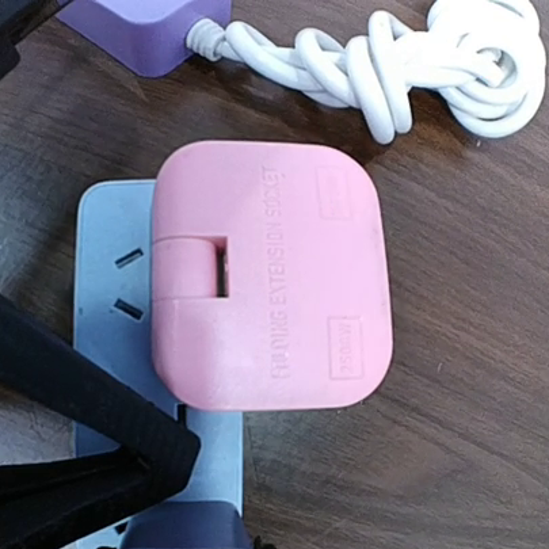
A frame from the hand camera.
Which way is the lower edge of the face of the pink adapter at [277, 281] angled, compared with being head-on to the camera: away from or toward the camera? toward
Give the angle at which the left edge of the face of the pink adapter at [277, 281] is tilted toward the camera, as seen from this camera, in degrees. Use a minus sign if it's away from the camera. 11
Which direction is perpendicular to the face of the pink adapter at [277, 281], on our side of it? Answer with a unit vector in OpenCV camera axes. [0.18, -0.25, -0.95]
